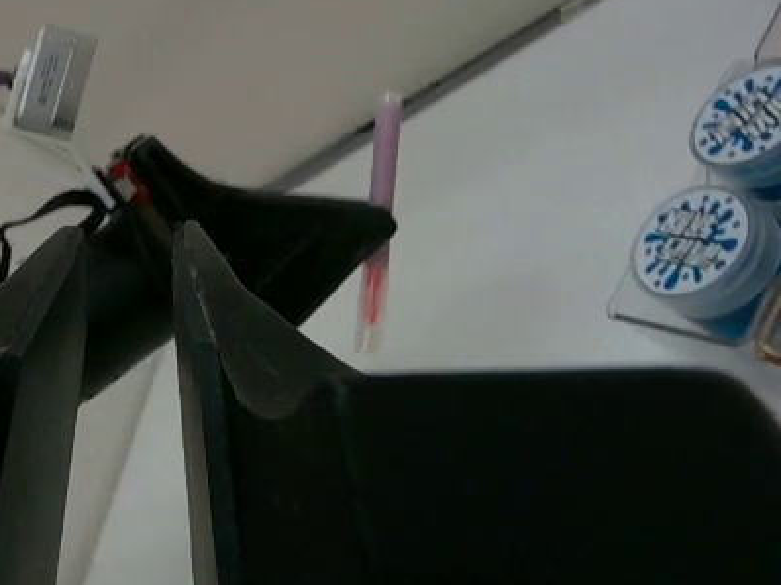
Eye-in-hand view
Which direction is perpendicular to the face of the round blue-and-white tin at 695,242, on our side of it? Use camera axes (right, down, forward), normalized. x=-0.77, y=-0.44, z=-0.47
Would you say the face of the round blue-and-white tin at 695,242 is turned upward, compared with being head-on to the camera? yes
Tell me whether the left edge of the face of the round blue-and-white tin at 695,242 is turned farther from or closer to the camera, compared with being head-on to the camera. farther
